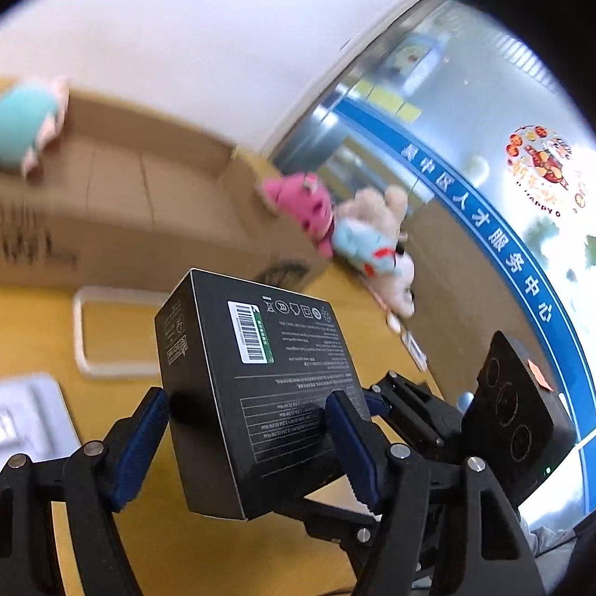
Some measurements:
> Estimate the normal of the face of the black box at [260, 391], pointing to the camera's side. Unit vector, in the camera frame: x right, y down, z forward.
[0.67, -0.49, -0.55]
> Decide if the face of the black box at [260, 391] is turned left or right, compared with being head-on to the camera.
right
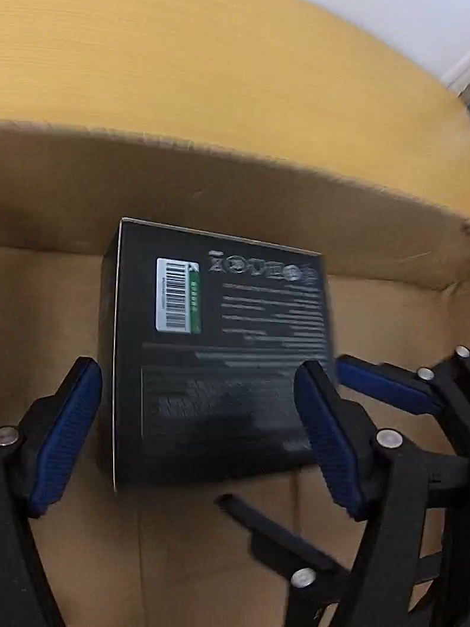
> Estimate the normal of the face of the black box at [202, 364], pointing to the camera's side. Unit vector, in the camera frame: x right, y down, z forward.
[0.47, -0.22, -0.86]
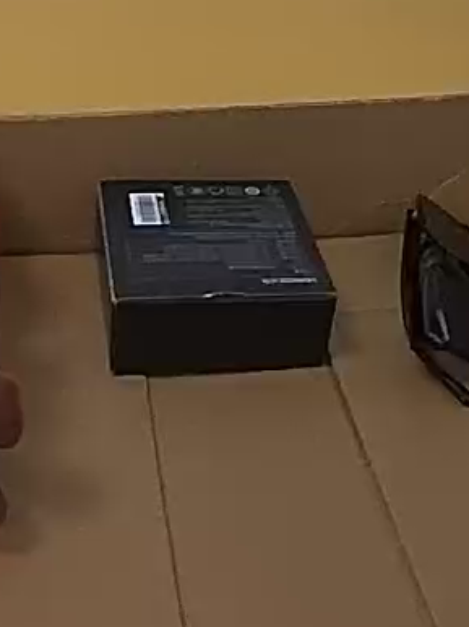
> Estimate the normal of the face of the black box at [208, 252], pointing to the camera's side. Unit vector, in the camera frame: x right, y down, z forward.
[0.10, -0.76, -0.64]
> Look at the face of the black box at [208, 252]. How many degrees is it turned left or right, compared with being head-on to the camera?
right by 8°
